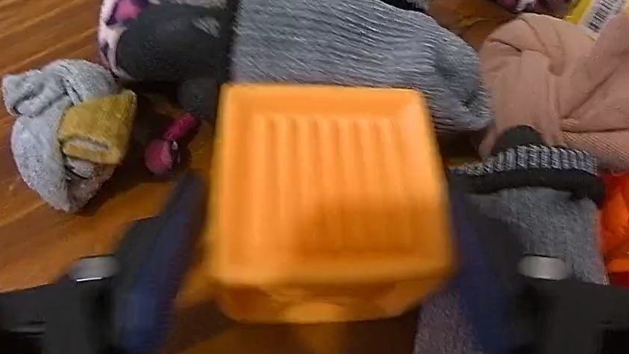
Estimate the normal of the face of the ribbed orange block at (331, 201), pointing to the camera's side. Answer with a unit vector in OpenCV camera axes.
(0.09, -0.42, -0.90)
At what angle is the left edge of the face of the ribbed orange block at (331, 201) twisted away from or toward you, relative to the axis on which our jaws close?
toward by 5 degrees
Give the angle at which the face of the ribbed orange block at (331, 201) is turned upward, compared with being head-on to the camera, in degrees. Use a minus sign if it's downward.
22
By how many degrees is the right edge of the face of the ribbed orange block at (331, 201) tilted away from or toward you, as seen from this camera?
away by 7 degrees
